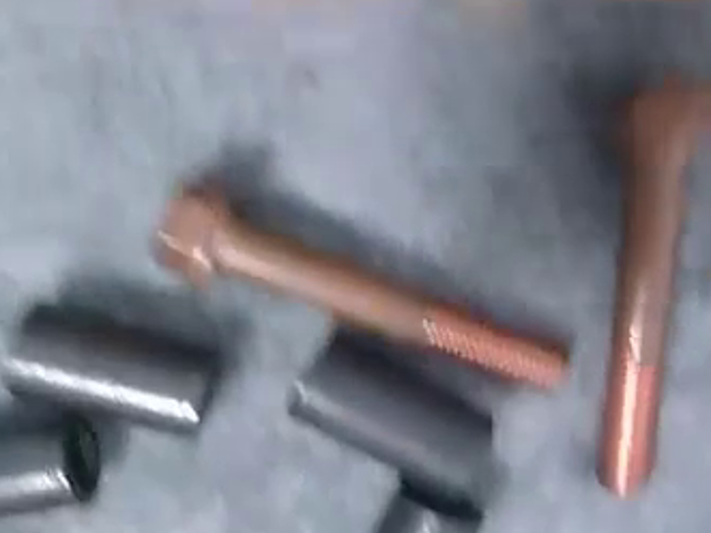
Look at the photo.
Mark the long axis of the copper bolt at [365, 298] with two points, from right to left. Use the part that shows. [564, 374] and [161, 220]
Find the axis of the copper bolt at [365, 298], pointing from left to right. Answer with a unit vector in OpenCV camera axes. (0.93, 0.35, 0.11)
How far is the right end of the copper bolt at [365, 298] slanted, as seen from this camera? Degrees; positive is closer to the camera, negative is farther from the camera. -8
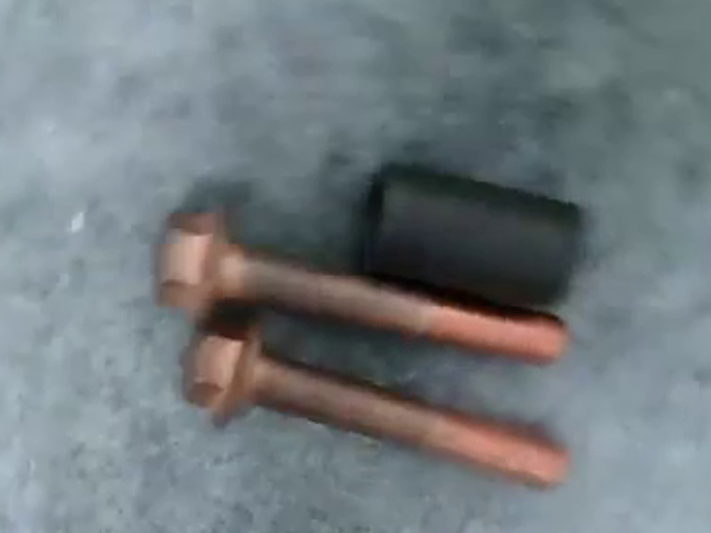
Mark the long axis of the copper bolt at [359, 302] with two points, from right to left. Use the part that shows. [565, 349] and [160, 257]
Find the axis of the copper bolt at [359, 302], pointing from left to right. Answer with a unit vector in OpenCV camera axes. (0.92, 0.23, 0.31)
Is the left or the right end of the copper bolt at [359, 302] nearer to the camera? Left.
